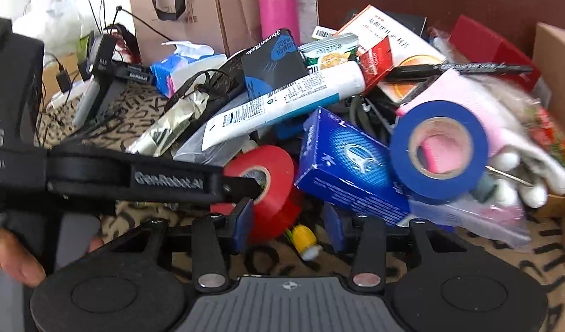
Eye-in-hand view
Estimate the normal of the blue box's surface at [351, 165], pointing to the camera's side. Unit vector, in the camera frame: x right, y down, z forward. x=0.41, y=-0.57, z=-0.71
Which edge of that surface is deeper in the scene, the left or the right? The right edge.
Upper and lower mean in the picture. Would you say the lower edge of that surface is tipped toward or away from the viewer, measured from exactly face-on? Toward.
